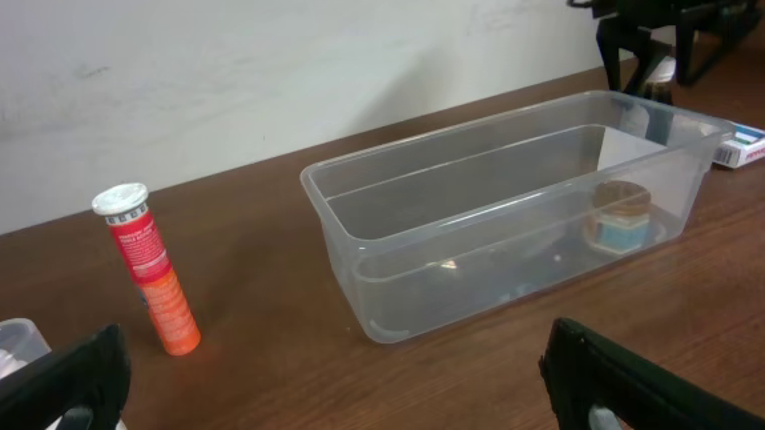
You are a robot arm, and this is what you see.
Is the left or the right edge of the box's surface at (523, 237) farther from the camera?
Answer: The right edge.
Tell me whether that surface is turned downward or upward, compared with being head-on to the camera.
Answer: Down.
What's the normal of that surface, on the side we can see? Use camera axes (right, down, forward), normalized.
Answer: [0.40, 0.51, -0.76]
